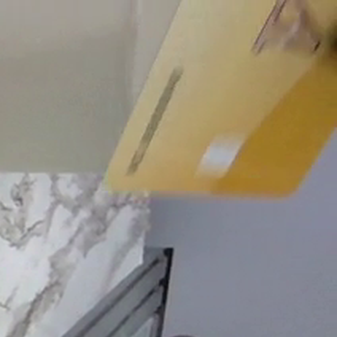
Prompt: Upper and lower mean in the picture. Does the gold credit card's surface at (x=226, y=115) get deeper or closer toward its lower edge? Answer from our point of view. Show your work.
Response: Normal (right, down, forward): (0.48, 0.27, -0.84)
Result: Deeper

